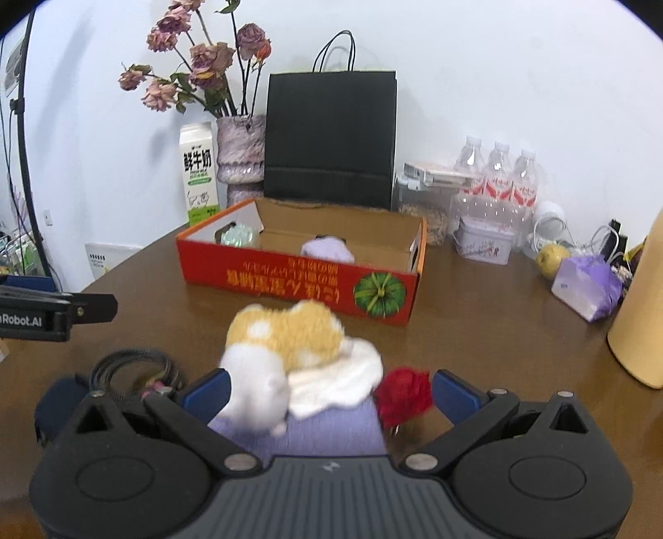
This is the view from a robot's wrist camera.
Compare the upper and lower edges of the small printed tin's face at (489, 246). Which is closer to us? Upper.
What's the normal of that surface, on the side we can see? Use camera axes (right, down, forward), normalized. x=-0.19, y=0.39, z=-0.90
